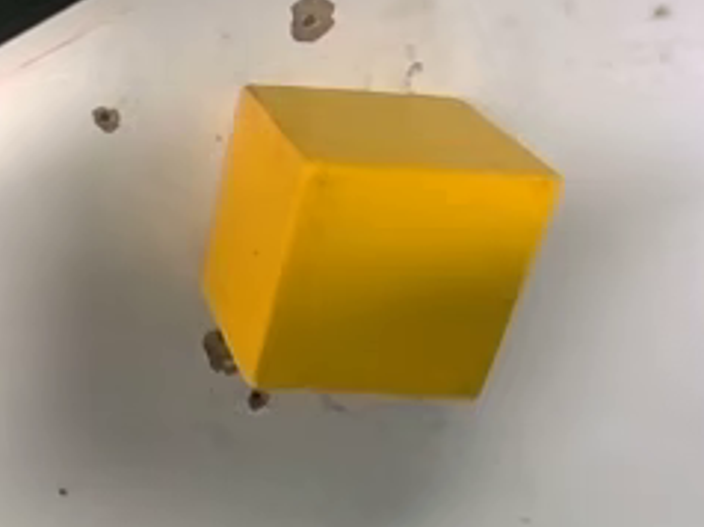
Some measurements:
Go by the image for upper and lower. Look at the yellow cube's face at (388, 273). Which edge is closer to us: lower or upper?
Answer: upper
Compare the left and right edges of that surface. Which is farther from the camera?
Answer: right
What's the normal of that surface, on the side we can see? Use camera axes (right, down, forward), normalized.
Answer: x=0.28, y=0.41, z=-0.87
